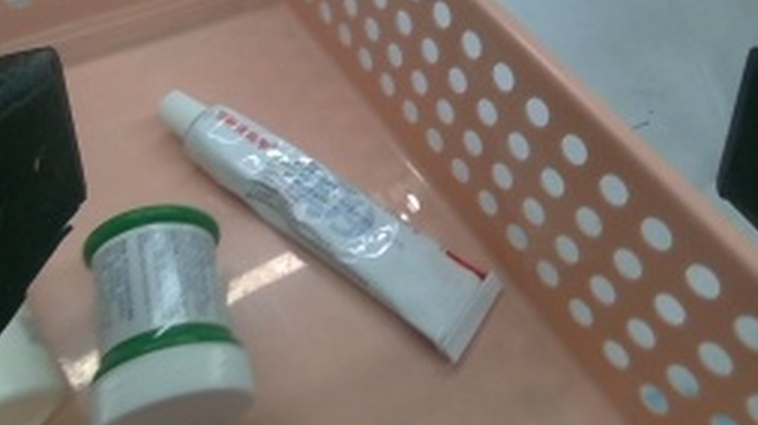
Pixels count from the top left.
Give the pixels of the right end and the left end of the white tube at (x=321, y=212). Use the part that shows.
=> (x=481, y=328) and (x=164, y=98)
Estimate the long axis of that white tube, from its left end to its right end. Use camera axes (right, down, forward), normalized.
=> (0.81, 0.57, -0.09)
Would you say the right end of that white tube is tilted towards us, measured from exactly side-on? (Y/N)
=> Y
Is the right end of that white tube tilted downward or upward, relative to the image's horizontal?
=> down
